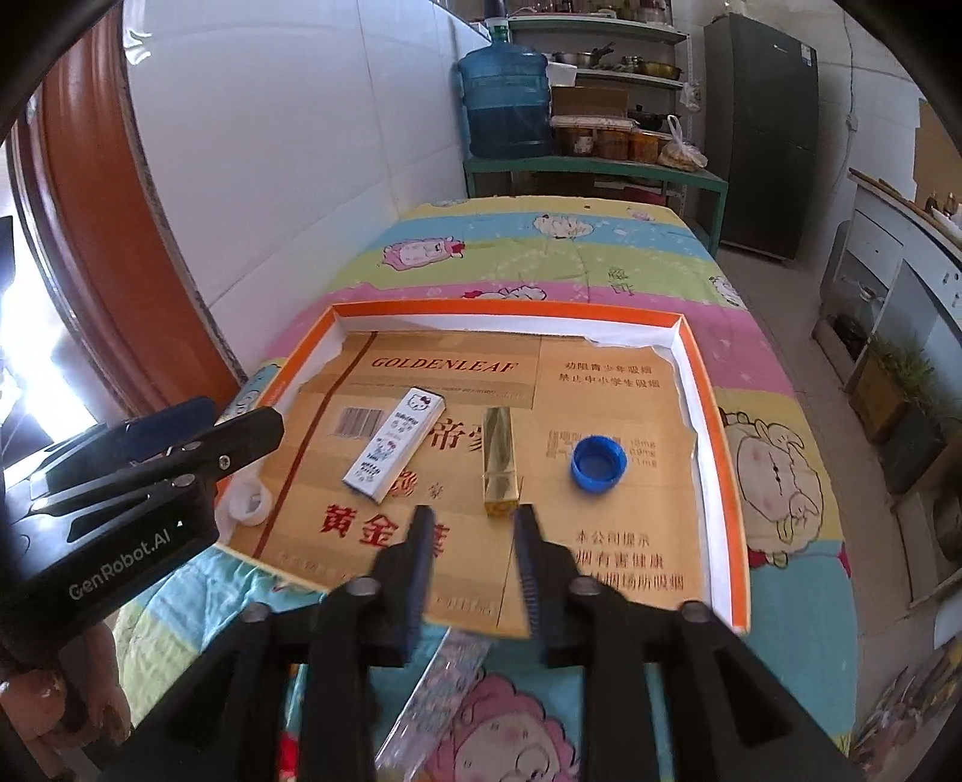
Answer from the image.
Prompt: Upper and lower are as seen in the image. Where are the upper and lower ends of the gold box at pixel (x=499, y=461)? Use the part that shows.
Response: (x=497, y=407) and (x=501, y=515)

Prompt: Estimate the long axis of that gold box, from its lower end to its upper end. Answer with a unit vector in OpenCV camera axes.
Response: x=-0.01, y=-0.68, z=0.74

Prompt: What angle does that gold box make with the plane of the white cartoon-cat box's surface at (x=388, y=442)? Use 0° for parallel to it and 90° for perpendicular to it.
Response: 6 degrees

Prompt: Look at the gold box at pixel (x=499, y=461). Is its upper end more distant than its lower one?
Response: yep

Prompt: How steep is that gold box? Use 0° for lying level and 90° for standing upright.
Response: 1 degree

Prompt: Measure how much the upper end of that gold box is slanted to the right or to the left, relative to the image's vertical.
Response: left by 3 degrees

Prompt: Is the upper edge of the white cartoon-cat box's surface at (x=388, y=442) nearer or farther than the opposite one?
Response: farther

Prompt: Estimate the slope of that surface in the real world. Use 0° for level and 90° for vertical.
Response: 4 degrees

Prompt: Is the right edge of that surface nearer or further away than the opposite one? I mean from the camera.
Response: nearer

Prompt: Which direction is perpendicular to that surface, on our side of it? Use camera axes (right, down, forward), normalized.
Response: x=-0.10, y=-0.66, z=-0.75

